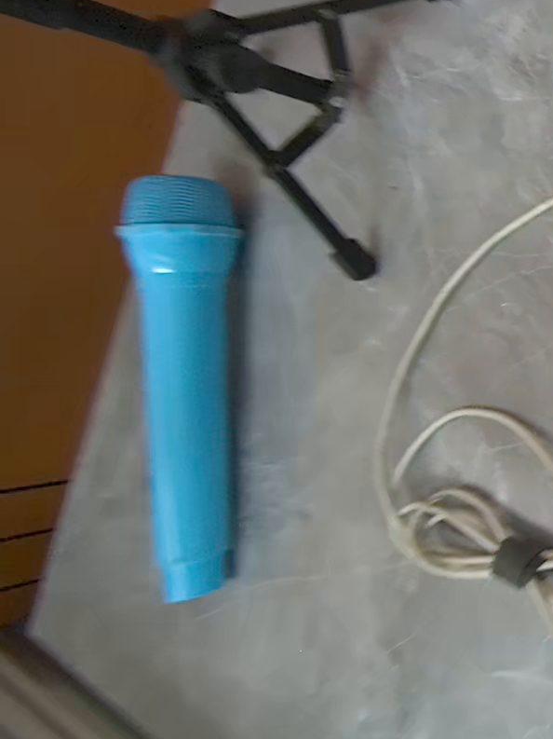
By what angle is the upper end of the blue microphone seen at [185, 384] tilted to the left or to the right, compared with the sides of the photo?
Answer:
3 degrees to the left
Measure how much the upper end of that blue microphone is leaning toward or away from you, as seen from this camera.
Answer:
3 degrees toward me
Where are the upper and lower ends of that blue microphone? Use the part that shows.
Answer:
[174, 176] and [197, 597]
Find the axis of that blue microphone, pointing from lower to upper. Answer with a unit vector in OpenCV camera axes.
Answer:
x=-0.08, y=-1.00, z=-0.04
